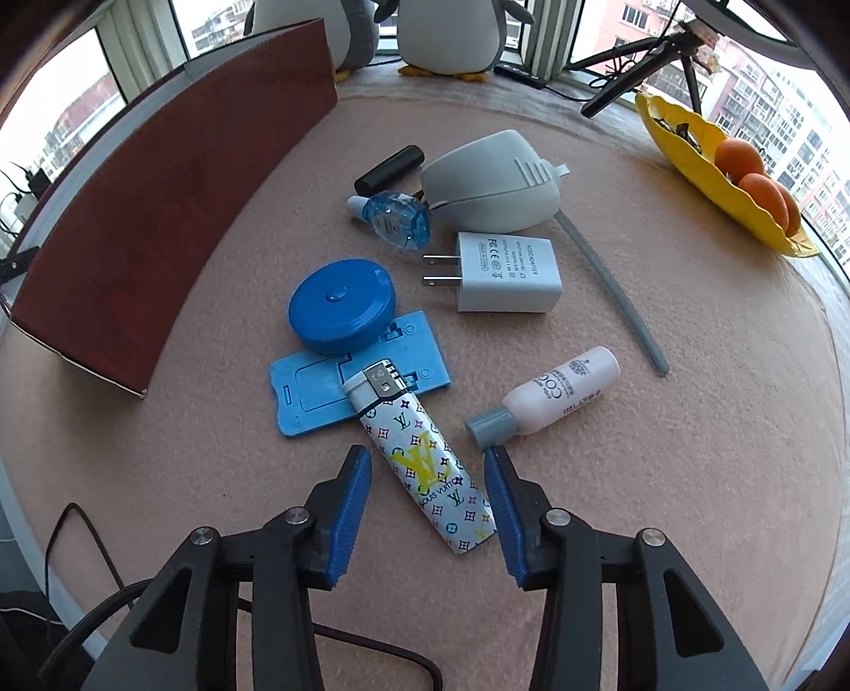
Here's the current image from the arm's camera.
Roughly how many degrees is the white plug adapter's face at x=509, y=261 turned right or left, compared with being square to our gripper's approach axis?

right by 1°

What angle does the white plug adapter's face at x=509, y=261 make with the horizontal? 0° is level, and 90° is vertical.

1°

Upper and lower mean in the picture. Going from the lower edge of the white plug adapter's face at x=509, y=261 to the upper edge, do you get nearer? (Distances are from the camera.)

no

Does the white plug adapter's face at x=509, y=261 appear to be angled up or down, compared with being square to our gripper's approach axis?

up

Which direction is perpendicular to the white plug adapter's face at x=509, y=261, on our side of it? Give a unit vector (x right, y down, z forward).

(0.02, -0.39, -0.92)

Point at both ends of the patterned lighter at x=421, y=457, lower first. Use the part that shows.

x=482, y=541 and x=362, y=369

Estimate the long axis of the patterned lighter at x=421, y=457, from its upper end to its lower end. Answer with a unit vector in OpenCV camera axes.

(0.57, 0.79, -0.24)

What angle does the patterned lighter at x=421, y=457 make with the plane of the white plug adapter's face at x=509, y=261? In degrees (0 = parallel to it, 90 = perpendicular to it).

5°

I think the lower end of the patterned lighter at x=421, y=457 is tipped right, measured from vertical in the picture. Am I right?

yes

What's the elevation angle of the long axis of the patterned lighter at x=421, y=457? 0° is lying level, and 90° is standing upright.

6°

